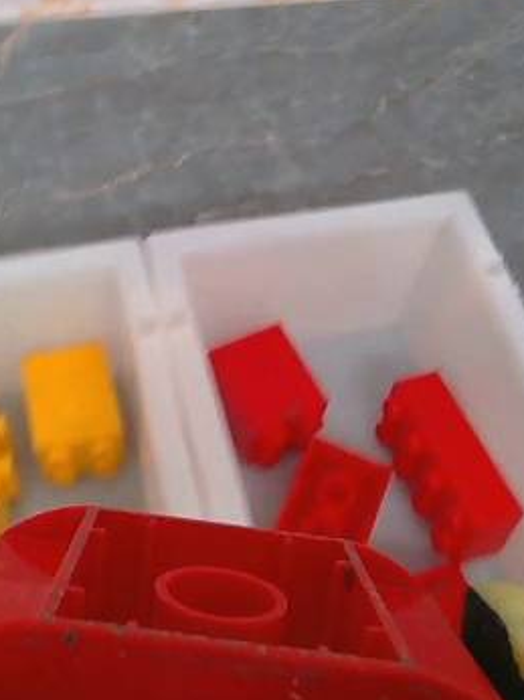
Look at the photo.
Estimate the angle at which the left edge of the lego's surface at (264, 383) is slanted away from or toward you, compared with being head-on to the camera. 9 deg toward
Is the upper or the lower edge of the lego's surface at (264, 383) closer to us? Lower
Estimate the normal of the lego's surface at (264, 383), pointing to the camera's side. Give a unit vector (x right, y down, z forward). x=0.14, y=-0.46, z=-0.87
